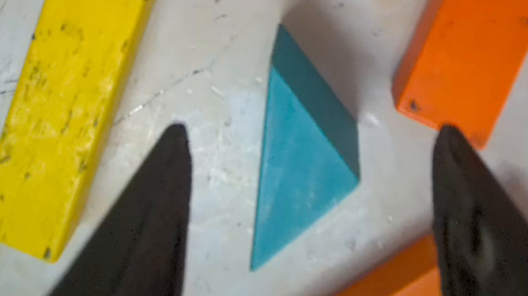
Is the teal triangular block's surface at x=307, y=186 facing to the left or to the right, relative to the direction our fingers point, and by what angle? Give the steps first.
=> Normal (right, down, forward): (0.03, 0.53, -0.85)
Fingers: (0.05, -0.80, 0.60)
Result: right by 6 degrees
